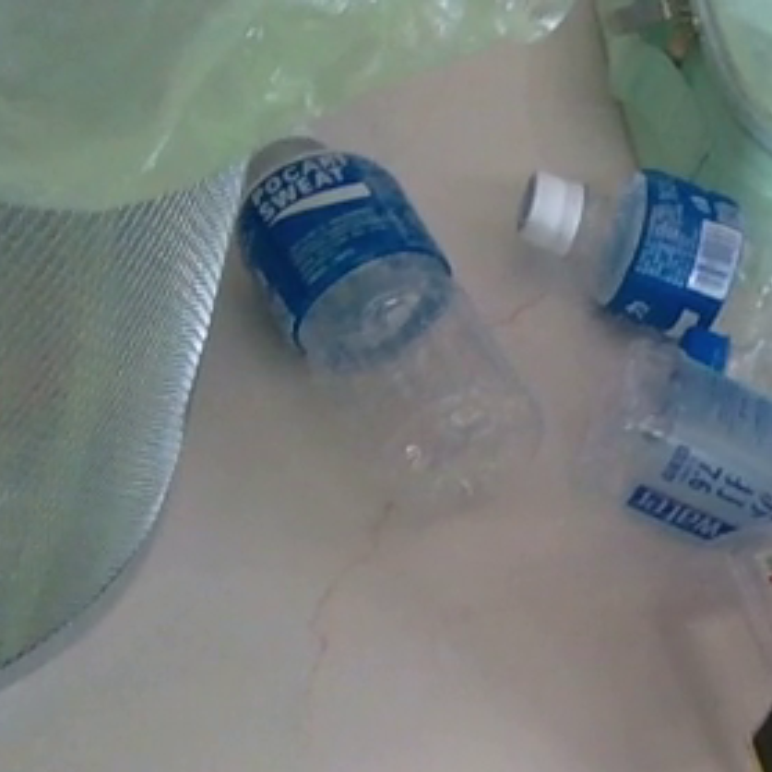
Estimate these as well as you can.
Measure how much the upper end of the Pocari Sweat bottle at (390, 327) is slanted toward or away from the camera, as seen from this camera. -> 25 deg away from the camera
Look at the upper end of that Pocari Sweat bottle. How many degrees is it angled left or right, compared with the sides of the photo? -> 30 deg left
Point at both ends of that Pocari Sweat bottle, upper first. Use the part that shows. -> (281, 140) and (487, 491)
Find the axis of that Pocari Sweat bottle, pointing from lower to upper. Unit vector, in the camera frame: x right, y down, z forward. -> x=-0.45, y=-0.81, z=0.37
